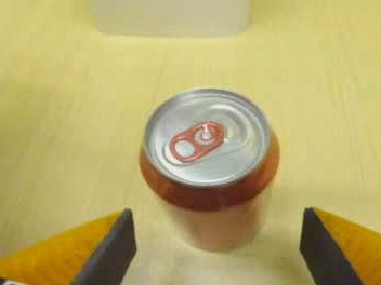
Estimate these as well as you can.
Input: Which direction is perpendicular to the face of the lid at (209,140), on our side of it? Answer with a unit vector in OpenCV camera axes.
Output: (-0.11, -0.29, -0.95)
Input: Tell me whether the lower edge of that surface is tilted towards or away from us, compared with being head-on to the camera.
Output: towards us
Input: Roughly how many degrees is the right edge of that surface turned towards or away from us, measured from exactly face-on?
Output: towards us by 4°
